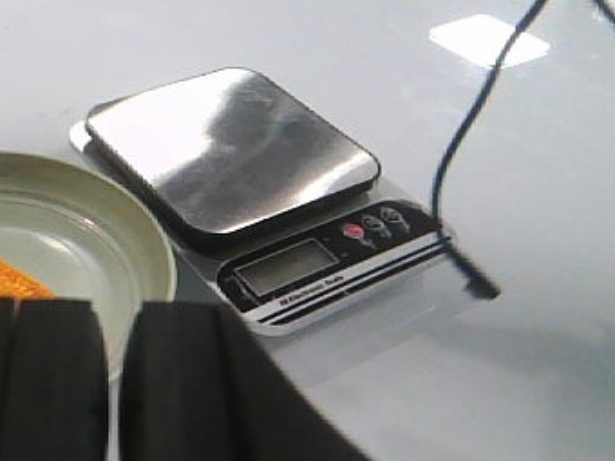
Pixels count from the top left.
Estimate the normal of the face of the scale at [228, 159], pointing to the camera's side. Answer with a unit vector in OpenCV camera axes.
[0.18, -0.76, -0.63]
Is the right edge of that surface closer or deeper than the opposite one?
Deeper.
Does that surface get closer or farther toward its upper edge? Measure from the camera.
Farther.
